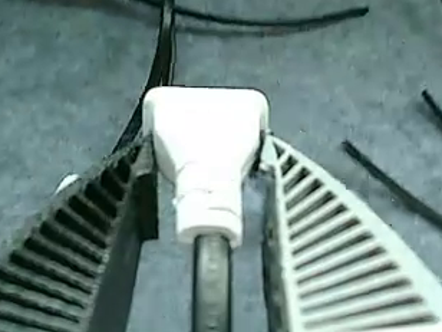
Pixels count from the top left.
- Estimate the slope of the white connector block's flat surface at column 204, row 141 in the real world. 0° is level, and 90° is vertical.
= 25°.
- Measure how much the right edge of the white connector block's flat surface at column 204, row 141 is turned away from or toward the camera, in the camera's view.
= 0°.
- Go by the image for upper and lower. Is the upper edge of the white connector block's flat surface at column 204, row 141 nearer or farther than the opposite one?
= Farther.
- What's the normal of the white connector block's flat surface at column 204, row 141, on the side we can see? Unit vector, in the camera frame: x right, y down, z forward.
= x=0.02, y=-0.65, z=-0.76
